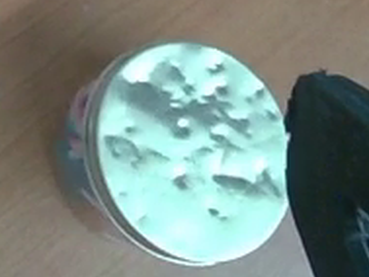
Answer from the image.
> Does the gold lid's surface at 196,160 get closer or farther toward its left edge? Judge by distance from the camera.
closer
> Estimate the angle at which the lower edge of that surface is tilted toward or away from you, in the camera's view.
4 deg toward
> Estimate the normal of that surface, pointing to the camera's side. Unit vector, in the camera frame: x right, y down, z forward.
x=0.43, y=-0.09, z=-0.90
